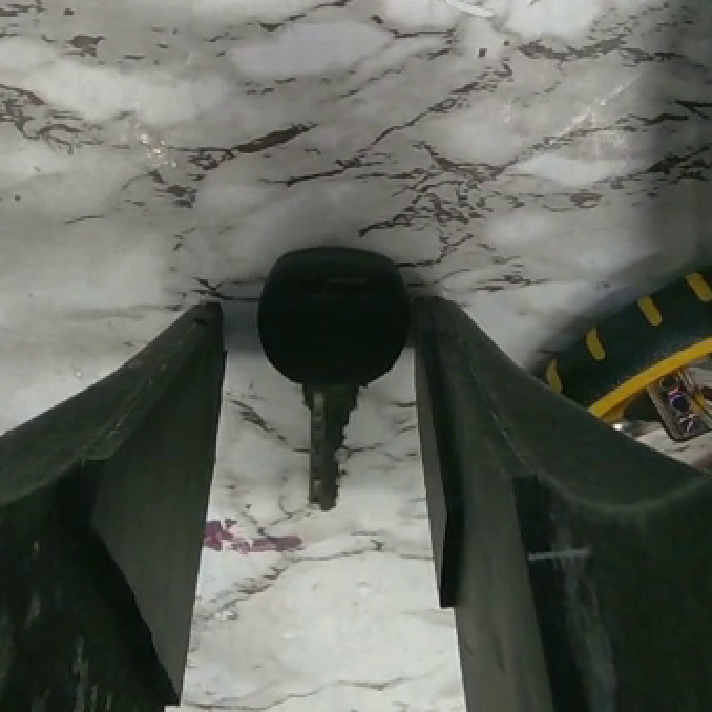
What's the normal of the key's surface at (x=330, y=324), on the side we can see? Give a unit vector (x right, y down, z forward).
[0.01, 0.50, -0.87]

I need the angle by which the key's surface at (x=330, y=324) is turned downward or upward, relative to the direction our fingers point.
29 degrees up

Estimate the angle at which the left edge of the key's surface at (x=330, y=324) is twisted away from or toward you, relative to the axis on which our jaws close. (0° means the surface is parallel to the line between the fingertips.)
1 degree toward

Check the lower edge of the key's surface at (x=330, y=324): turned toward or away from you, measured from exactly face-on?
Away

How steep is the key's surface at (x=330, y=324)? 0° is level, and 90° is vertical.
7 degrees

